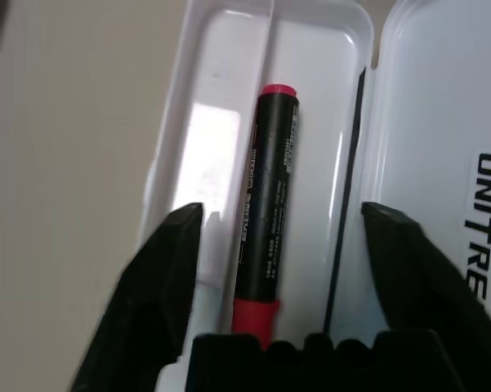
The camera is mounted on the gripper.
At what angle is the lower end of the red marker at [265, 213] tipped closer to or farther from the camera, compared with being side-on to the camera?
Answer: closer to the camera by 2°
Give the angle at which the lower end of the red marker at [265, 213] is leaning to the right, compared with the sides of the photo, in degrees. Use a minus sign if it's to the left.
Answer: -7
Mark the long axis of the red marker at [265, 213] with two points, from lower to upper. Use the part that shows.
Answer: [248, 346] and [281, 84]
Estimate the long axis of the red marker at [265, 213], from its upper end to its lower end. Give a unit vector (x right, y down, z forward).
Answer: [-0.13, 0.99, -0.07]
